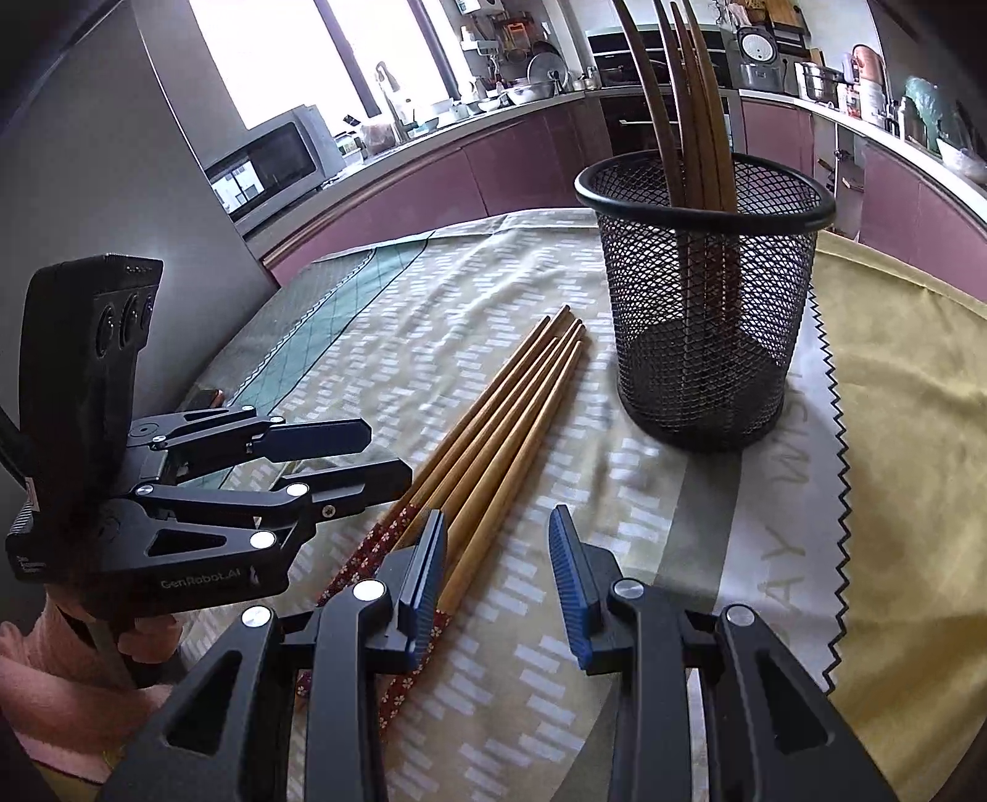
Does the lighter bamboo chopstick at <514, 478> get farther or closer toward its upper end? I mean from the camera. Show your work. Ends: upper <582, 341>; lower <442, 611>
Axis, lower to upper (right, down, forward): [0.45, -0.74, 0.51]
Result: Farther.
